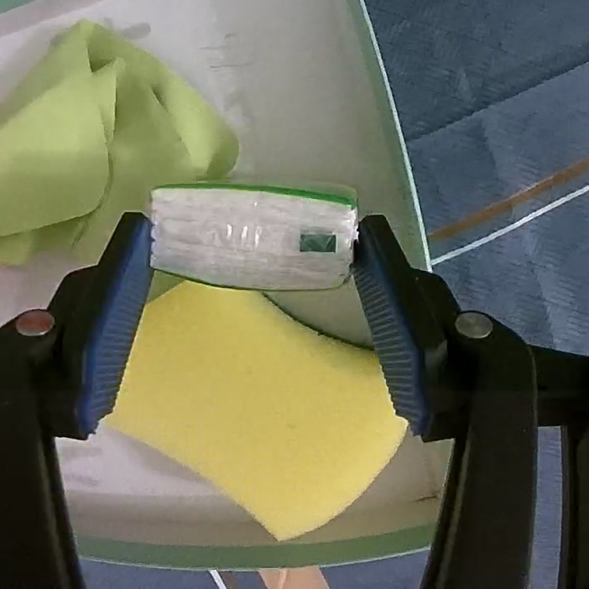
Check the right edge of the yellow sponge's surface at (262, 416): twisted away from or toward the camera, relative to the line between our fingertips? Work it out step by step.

Normal (right, down, forward): (-0.13, 0.20, -0.97)
Line between the fingertips: (1.00, -0.02, 0.09)
Result: Toward

